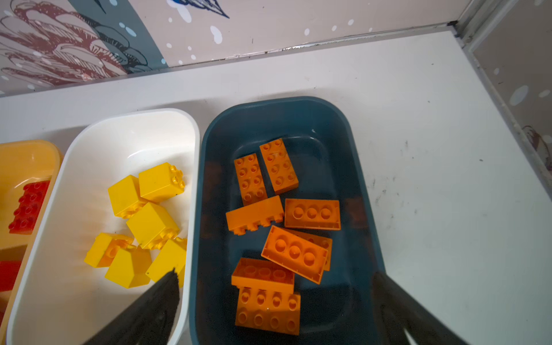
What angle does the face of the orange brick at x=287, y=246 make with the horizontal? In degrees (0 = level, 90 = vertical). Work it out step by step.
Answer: Normal (right, down, forward): [-0.30, -0.43, -0.85]
Up: [-0.08, -0.36, -0.93]
Result: 14 deg
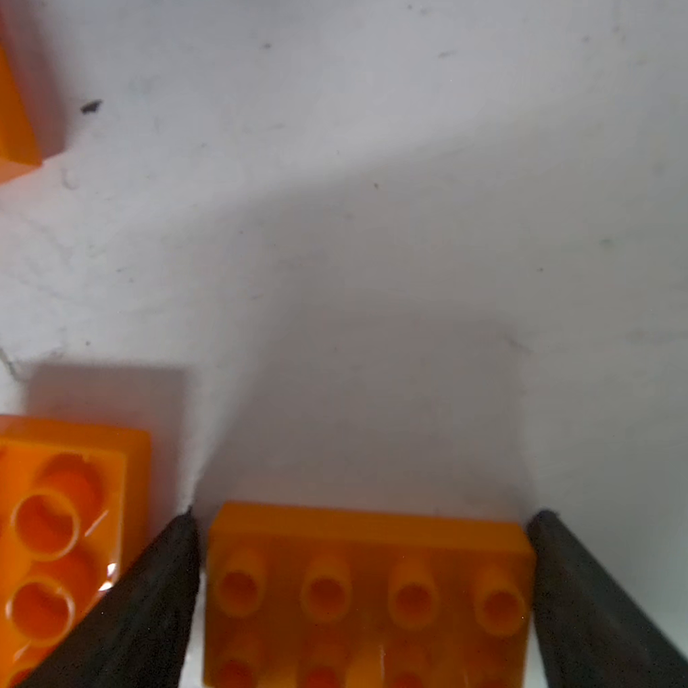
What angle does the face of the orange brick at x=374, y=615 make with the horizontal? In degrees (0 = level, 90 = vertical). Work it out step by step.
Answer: Normal (right, down, forward): [-0.01, 0.12, -0.99]
Up: [-0.04, 0.22, -0.97]
Result: 6 deg
